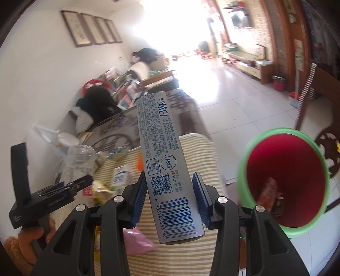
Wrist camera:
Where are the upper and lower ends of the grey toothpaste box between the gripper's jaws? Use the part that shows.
<148, 94> and <183, 242>
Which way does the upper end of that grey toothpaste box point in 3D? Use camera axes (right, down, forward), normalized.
x=-0.23, y=-0.82, z=0.52
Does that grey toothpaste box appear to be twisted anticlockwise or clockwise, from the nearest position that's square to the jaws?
anticlockwise
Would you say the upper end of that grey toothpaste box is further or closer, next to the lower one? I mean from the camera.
further
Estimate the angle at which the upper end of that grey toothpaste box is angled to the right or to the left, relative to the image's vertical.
left by 13 deg
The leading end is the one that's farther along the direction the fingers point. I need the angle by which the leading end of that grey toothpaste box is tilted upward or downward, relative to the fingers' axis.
up by 45 deg
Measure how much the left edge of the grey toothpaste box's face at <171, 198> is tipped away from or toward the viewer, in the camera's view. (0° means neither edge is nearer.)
away by 7 deg
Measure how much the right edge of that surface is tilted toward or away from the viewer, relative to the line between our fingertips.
toward by 8 deg
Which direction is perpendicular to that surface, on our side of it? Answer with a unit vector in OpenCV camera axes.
x=-0.14, y=-0.55, z=-0.82
